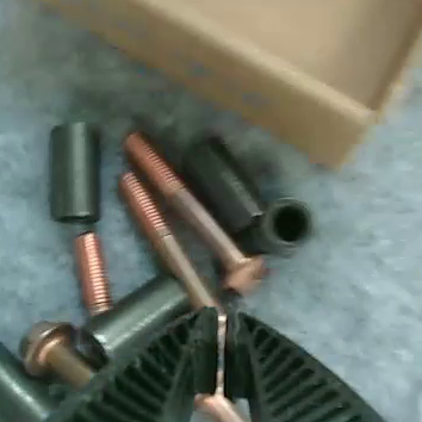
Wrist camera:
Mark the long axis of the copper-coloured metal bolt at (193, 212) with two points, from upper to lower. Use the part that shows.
(127, 136) and (256, 285)

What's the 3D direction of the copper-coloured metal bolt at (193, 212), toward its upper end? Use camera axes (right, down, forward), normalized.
[-0.63, -0.72, 0.28]

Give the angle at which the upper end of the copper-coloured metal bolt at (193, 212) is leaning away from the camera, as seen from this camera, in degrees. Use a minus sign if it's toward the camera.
18

